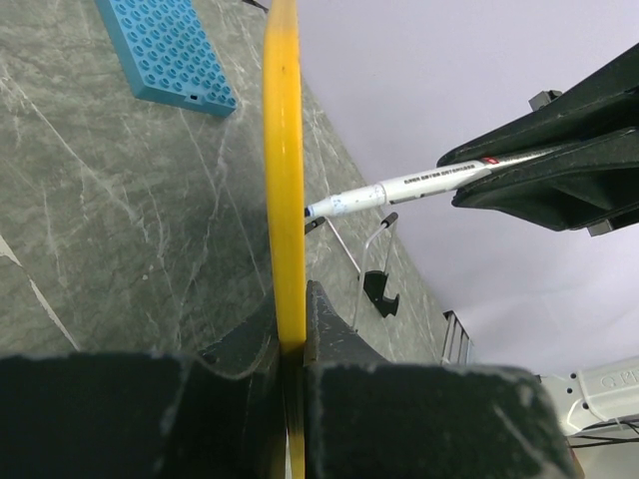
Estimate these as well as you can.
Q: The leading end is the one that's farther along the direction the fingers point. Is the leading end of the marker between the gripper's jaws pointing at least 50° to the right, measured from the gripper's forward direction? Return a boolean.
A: true
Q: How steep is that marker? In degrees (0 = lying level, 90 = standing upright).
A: 48°
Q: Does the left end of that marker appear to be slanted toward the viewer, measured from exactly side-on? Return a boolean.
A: true
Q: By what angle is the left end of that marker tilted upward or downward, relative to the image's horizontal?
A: 15° downward
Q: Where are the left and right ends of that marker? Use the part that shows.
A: (304, 215) and (574, 144)
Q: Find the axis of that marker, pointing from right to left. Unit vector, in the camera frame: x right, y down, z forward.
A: x=-0.95, y=0.26, z=-0.19
